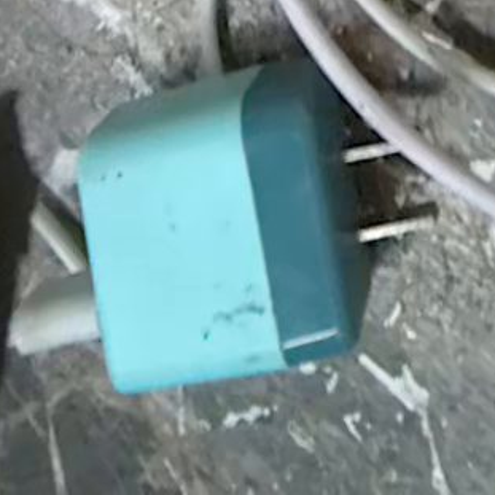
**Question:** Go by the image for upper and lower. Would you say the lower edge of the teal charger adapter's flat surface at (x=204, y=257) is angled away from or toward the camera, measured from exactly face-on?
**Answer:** away from the camera

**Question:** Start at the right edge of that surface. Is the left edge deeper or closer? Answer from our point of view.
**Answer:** deeper

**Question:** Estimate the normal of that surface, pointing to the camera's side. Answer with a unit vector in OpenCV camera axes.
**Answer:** (-0.27, 0.41, -0.87)

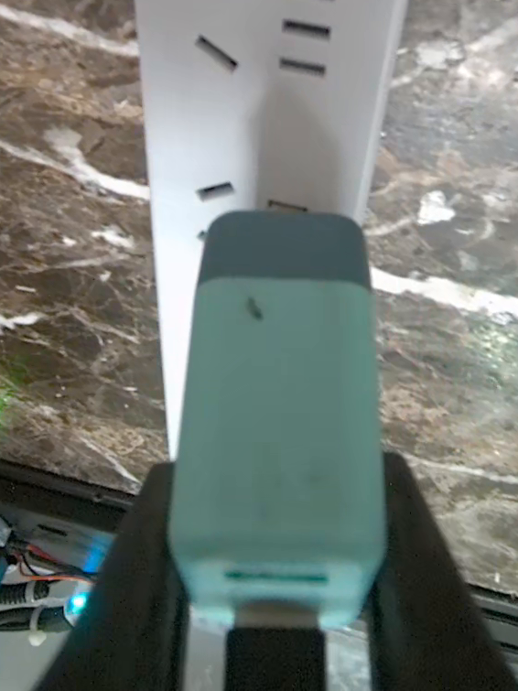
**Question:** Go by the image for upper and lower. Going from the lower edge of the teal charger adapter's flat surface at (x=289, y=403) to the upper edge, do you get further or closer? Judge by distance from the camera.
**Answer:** further

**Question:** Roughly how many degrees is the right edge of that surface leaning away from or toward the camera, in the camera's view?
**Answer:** away from the camera by 2°

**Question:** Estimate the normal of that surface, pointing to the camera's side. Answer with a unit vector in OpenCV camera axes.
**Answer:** (0.00, -0.43, -0.90)

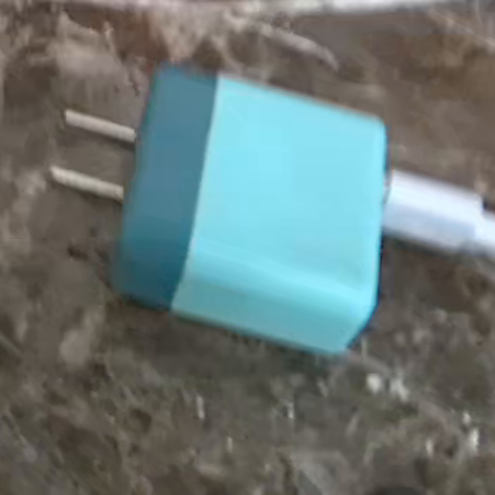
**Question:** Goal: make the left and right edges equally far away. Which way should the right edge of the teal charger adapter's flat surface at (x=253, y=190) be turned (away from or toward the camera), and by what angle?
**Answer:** turn it toward the camera by 15°

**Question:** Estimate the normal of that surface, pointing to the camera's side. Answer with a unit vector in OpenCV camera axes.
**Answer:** (0.23, -0.39, -0.89)

